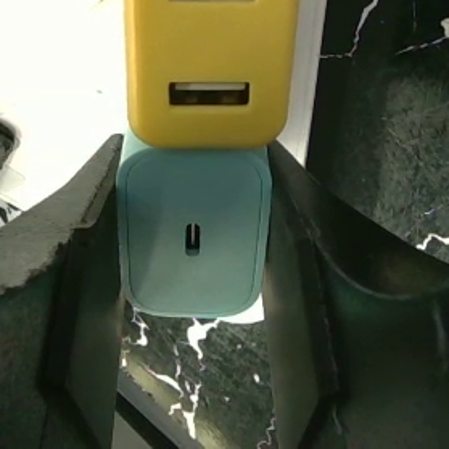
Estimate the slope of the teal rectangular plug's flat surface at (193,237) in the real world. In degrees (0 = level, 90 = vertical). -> 38°
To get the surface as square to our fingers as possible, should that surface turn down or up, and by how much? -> turn it 28° down
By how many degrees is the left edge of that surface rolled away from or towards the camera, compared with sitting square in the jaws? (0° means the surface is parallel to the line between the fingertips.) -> 1° away
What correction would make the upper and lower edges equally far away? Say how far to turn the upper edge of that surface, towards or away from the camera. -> turn it 37° away from the camera
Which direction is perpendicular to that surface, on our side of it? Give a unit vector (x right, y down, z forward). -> x=0.02, y=0.59, z=-0.81
